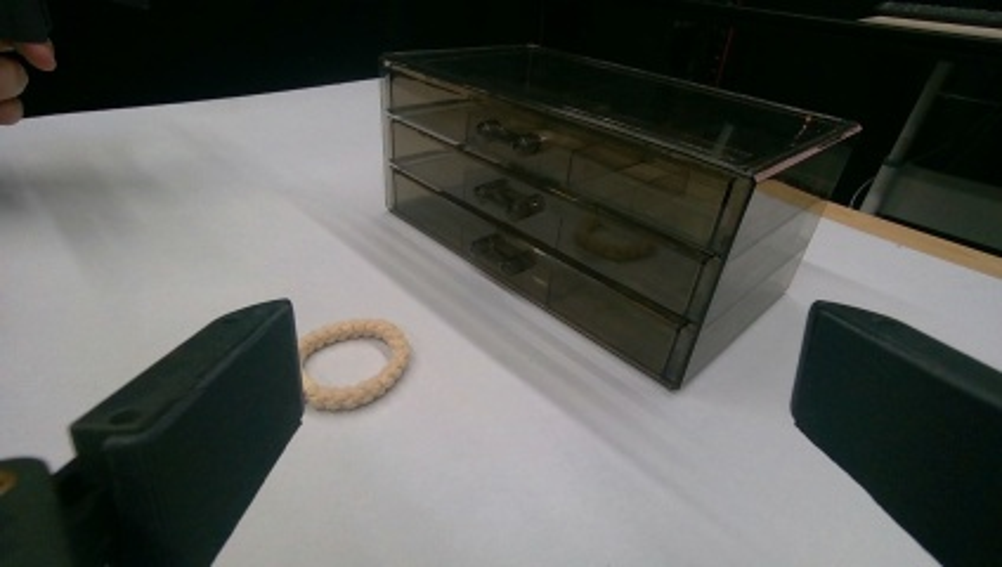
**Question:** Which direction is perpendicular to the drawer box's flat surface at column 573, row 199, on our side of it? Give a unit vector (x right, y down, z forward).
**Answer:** [-0.72, 0.31, -0.62]

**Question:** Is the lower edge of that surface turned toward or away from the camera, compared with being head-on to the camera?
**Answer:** Away

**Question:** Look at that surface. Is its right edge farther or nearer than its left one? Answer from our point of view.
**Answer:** Nearer

